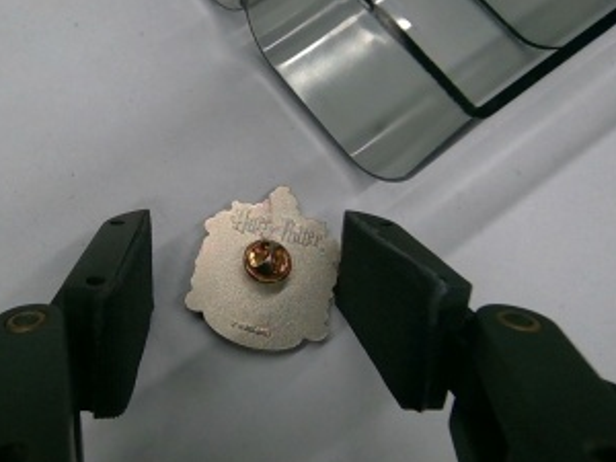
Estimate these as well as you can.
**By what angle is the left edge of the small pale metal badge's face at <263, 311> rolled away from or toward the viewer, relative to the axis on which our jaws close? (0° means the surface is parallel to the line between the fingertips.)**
Toward by 1°

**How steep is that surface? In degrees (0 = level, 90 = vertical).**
2°

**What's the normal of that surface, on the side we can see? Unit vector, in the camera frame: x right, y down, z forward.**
(0.21, -0.23, -0.95)

